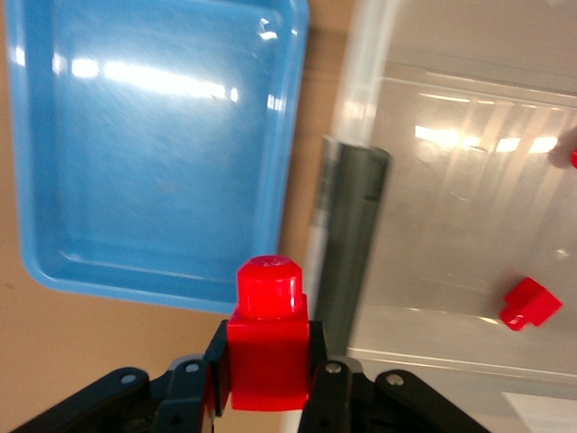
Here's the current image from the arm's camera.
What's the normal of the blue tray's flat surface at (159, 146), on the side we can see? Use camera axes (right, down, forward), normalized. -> [-0.01, 0.25, -0.97]
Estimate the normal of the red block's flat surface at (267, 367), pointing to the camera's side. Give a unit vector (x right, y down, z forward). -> [-0.01, 0.01, -1.00]
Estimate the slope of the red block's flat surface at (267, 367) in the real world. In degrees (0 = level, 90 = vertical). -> 15°
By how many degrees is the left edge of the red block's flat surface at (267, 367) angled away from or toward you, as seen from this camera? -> 4° away
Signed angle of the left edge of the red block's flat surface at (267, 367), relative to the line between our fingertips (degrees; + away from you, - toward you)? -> 0
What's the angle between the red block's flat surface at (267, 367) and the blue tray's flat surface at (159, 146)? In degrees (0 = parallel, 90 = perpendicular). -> 14°
